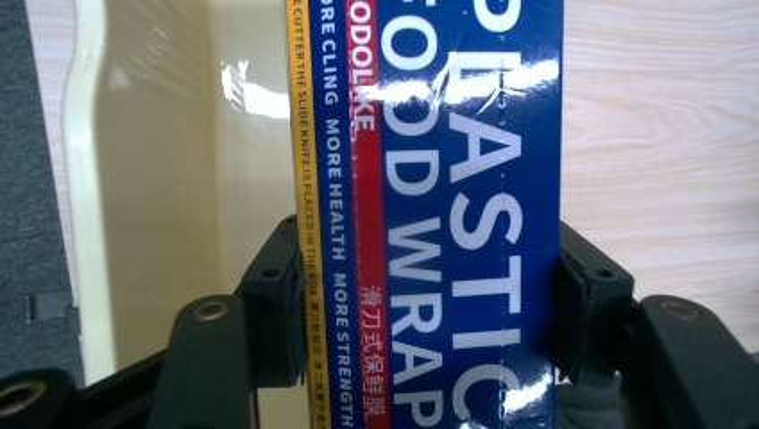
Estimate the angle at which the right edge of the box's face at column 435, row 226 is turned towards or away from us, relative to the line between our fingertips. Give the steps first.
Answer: Normal (right, down, forward): x=0.07, y=0.14, z=-0.99
Line between the fingertips: x=1.00, y=0.00, z=0.00
Result: Away by 4°.
